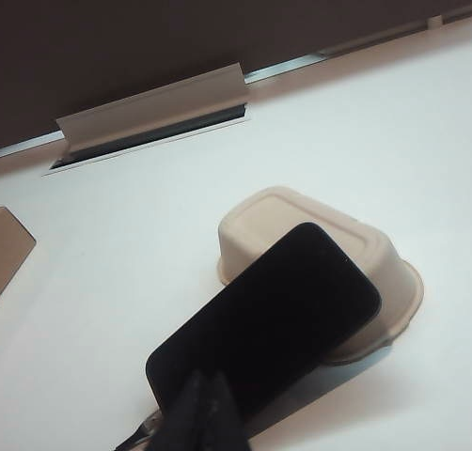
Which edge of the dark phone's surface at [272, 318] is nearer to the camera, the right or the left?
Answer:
Right.
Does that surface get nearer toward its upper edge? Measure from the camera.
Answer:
No.
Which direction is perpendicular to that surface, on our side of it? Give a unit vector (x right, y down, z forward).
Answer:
[-0.45, -0.36, -0.82]
